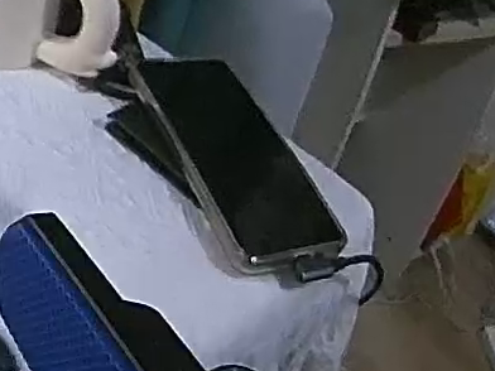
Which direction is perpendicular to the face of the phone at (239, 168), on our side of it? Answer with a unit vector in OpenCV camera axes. x=0.35, y=-0.73, z=-0.59
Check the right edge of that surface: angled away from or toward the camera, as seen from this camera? away
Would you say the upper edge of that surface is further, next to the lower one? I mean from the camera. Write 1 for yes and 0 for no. 1
